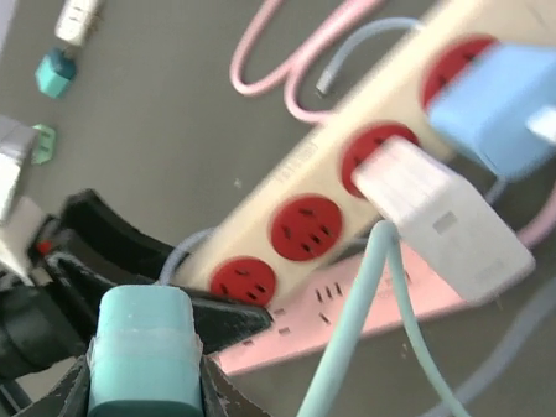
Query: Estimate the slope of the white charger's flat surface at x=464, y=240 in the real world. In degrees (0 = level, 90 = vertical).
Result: 62 deg
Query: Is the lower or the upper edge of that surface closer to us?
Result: the upper edge
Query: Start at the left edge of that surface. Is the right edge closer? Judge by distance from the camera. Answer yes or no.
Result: no
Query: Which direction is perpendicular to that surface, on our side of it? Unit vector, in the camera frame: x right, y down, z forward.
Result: [0.29, 0.34, -0.89]
